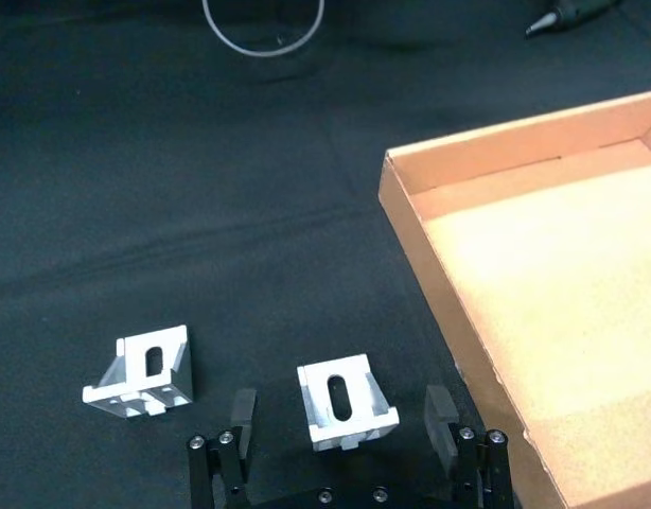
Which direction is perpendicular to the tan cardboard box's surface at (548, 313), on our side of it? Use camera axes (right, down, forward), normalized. x=0.03, y=-0.50, z=-0.86
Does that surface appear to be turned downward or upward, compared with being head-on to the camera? Up
